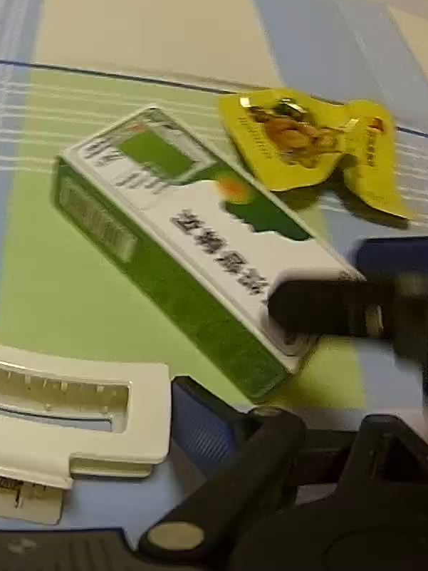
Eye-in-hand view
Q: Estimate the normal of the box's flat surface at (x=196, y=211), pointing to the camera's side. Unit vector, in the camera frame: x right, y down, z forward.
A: x=0.32, y=-0.49, z=-0.81
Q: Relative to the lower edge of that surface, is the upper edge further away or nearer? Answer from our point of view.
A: Further away
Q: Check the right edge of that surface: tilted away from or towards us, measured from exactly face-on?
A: Away from us
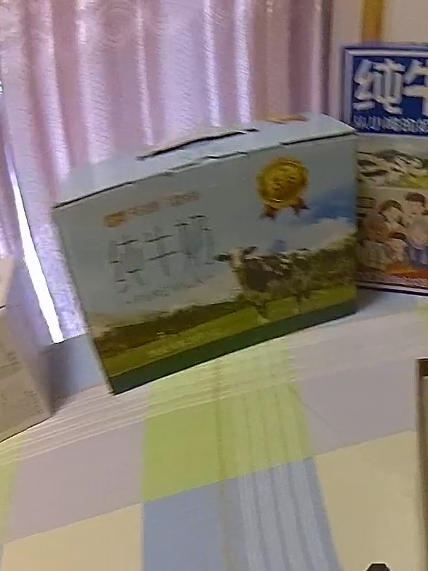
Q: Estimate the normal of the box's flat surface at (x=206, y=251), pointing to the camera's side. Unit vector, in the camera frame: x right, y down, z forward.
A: x=0.19, y=0.43, z=-0.88
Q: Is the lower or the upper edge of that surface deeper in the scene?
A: The lower edge
